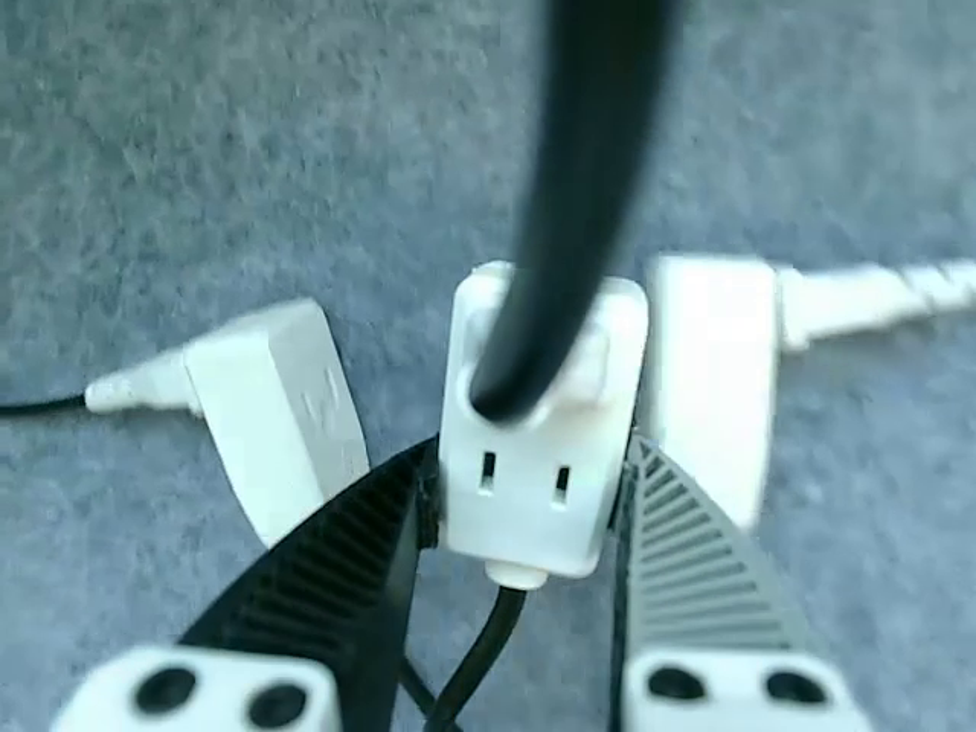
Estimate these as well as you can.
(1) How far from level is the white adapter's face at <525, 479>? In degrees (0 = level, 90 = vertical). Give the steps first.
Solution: Normal (right, down, forward): (-0.20, 0.30, -0.93)
Up: (-0.14, 0.26, -0.96)
Result: 4 degrees.
